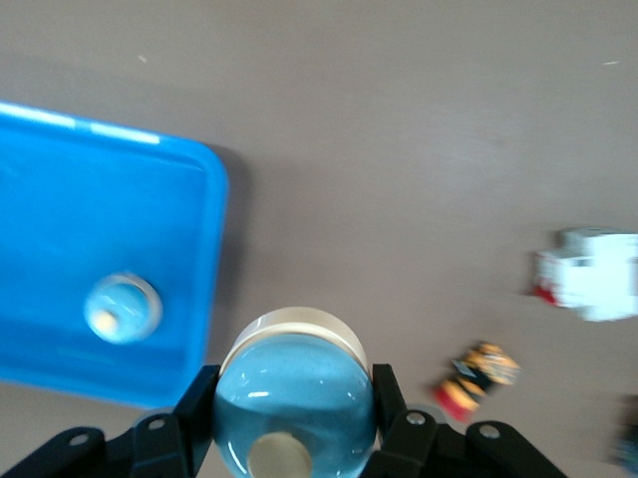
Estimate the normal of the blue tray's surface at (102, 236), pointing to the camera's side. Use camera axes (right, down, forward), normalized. [-0.05, 0.20, -0.98]
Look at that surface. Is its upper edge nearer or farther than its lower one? nearer
